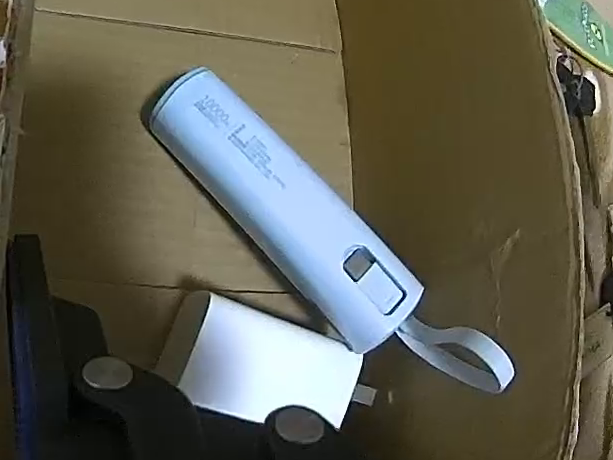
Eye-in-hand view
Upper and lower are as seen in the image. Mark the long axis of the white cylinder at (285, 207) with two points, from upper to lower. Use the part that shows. (166, 89) and (398, 328)
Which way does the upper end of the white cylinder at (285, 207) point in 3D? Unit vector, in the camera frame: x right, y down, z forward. [-0.71, -0.71, 0.03]
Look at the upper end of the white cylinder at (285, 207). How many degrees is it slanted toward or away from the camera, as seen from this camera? 5 degrees away from the camera.
